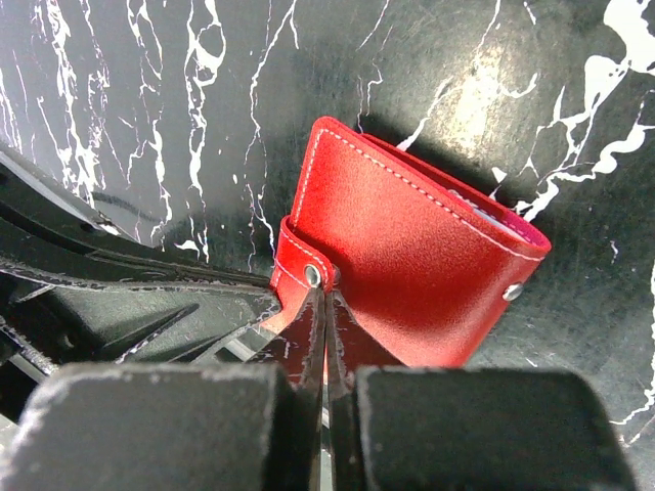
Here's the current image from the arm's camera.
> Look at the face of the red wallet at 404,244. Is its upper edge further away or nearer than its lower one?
Nearer
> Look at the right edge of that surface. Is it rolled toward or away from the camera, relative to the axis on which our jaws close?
Toward
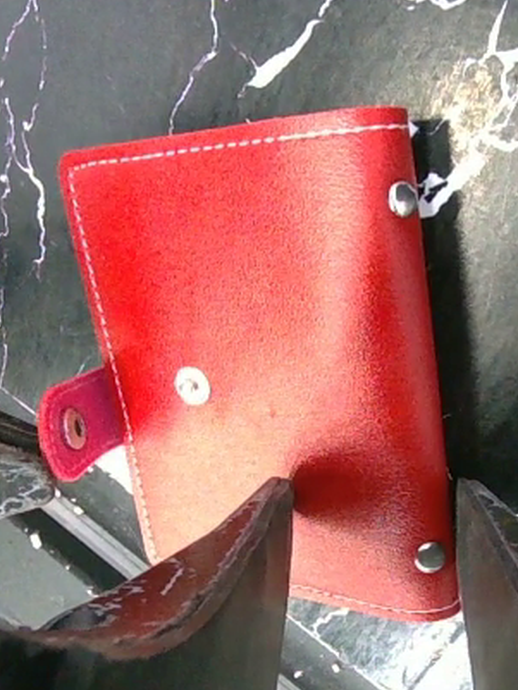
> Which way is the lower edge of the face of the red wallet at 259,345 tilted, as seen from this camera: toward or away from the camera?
Away
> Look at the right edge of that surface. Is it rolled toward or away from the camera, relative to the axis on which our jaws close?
Toward
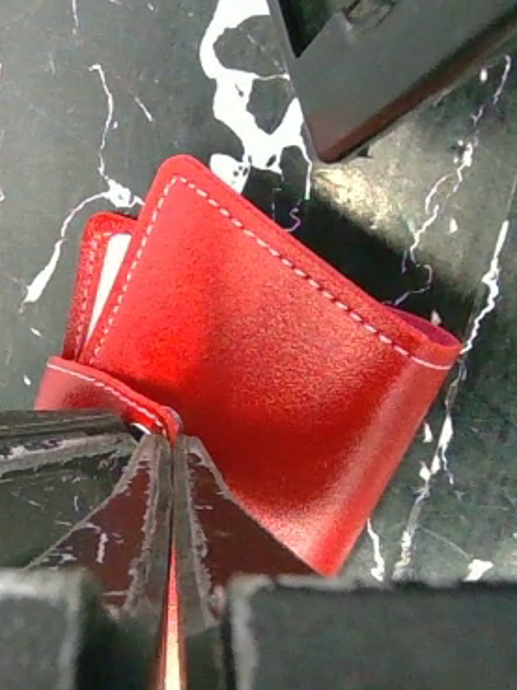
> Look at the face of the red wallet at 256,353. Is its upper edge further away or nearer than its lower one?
Nearer
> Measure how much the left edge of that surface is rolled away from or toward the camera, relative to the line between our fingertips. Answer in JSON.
{"direction": "away", "degrees": 34}
